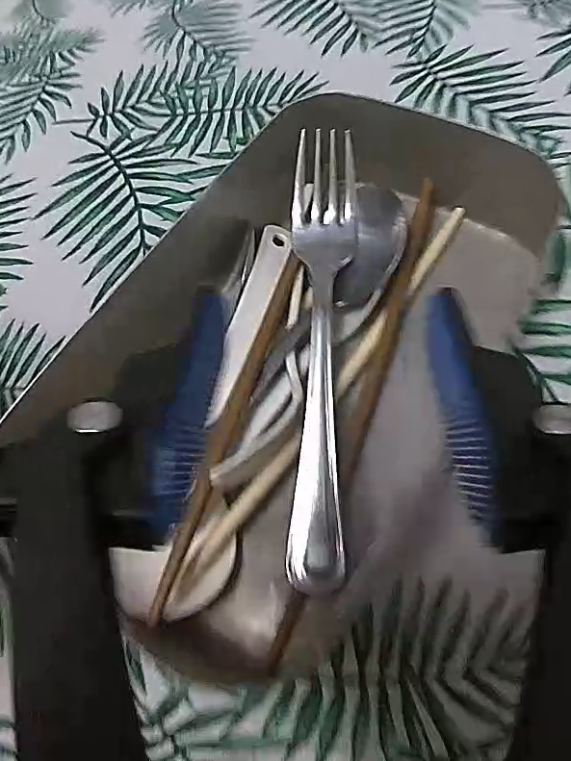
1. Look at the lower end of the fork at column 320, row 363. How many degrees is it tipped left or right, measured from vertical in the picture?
2 degrees left.
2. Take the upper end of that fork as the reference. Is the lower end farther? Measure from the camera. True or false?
False.
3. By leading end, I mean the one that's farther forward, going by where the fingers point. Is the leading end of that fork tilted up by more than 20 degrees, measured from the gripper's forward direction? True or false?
True.
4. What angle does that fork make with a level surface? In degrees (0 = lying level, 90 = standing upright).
11 degrees.
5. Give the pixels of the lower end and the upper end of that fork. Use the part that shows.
column 313, row 594 and column 327, row 129
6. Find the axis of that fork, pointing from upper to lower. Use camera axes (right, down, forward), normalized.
x=-0.05, y=0.97, z=-0.22
